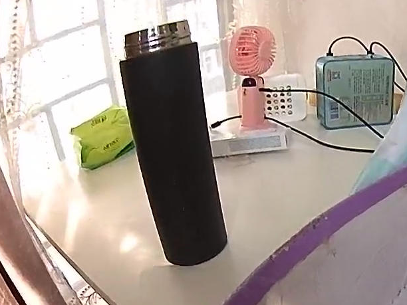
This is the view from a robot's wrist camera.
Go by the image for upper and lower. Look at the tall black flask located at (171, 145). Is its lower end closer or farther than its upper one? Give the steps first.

Ends: lower (202, 263); upper (151, 27)
Axis, upper to lower (right, down, forward): (0.21, 0.93, 0.30)
Result: farther

